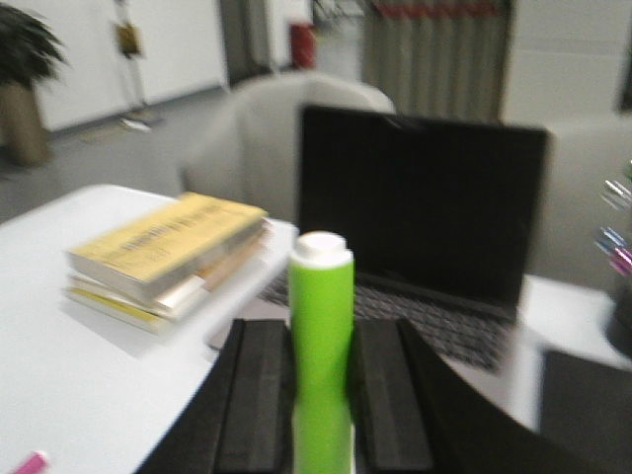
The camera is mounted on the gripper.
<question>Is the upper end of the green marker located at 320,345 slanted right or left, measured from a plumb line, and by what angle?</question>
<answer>1 deg left</answer>
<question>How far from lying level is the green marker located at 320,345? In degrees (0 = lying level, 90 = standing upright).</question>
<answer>80 deg</answer>
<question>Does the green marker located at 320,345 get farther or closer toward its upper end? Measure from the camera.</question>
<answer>Closer</answer>
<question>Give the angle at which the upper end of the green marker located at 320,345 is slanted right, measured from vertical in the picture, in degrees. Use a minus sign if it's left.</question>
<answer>-1</answer>
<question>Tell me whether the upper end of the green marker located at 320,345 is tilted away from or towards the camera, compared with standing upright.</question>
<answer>Away</answer>
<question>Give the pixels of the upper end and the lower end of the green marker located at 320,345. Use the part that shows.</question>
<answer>317,232 and 323,473</answer>
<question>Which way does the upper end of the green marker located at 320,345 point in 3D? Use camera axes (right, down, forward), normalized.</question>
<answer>(-0.02, -0.95, -0.32)</answer>
